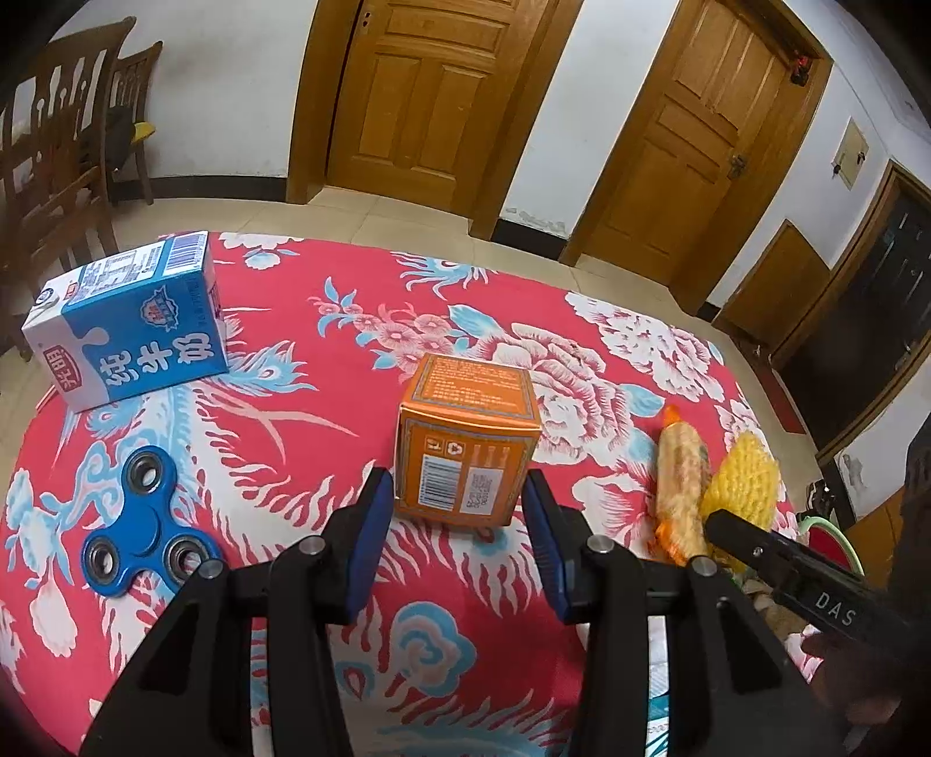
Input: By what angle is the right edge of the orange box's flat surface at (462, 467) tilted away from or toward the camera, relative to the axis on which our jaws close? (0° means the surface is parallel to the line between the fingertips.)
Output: toward by 5 degrees
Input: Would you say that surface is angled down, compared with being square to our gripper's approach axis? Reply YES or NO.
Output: YES
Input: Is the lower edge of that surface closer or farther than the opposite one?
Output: farther
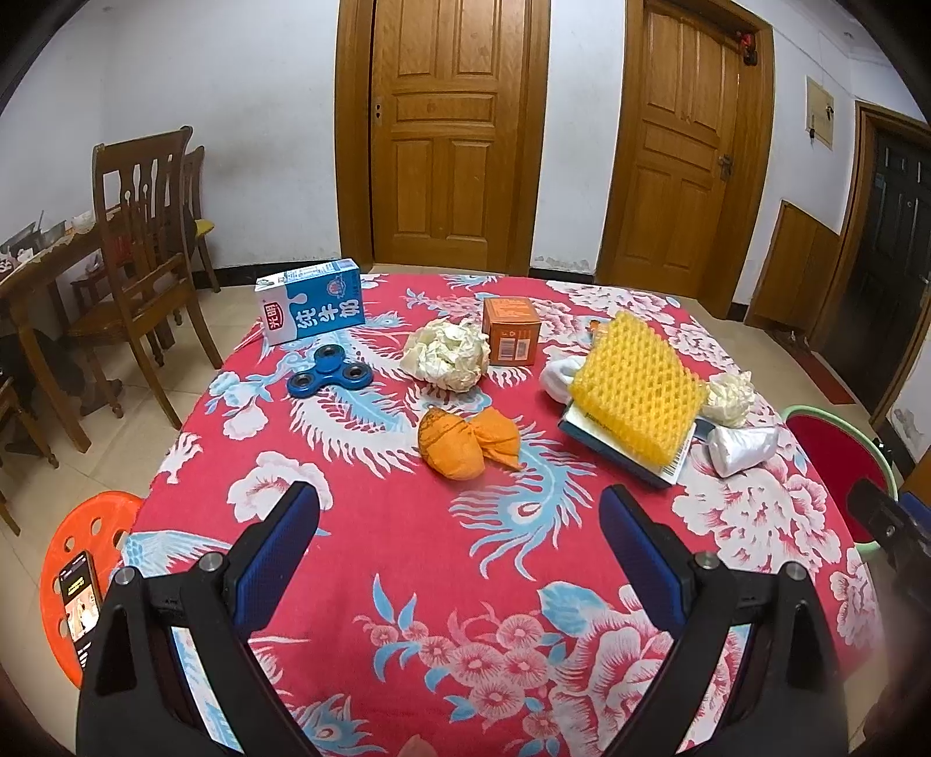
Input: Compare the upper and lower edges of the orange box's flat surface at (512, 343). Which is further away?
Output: lower
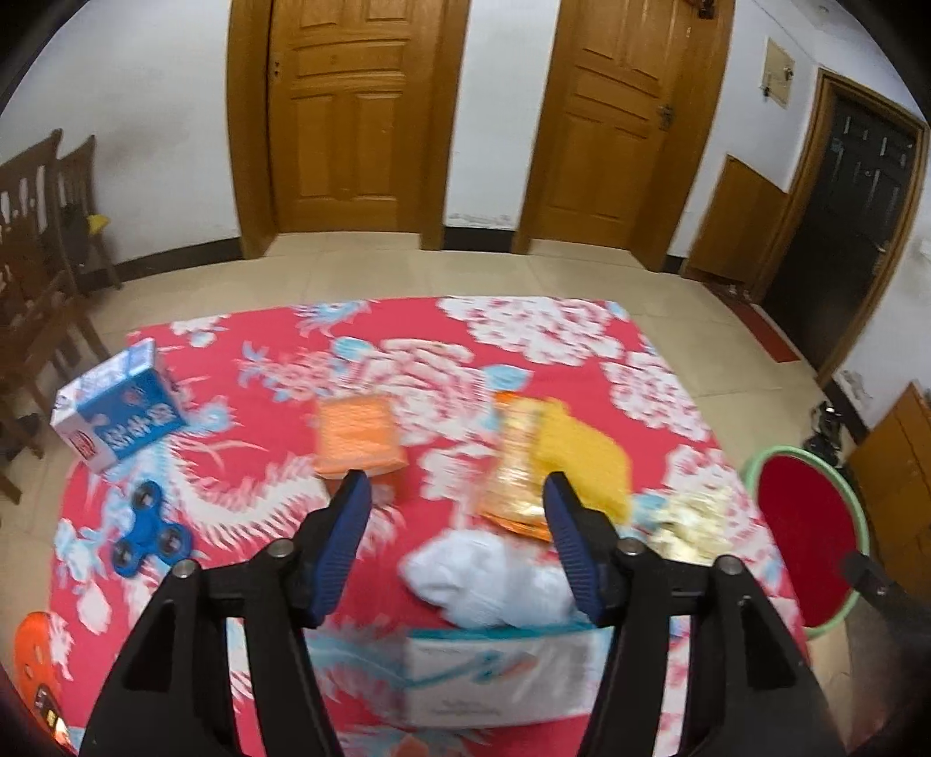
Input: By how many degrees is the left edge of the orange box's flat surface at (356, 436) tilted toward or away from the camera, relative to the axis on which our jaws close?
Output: toward by 5 degrees
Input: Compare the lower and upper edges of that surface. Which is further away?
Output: upper
